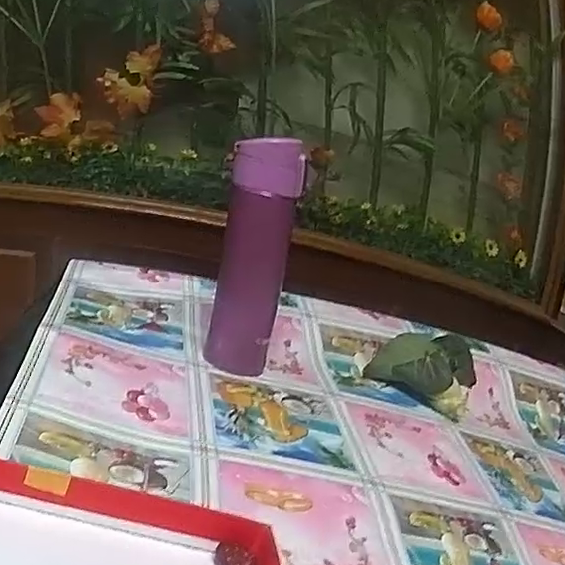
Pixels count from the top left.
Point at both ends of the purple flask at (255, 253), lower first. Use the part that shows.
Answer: (231, 373) and (271, 132)
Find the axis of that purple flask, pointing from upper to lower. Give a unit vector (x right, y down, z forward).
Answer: [-0.23, 0.94, 0.24]
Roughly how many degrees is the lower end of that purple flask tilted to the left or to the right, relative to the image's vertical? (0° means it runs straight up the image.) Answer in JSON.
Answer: {"direction": "left", "degrees": 9}
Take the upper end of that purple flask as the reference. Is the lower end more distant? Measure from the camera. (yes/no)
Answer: Yes.
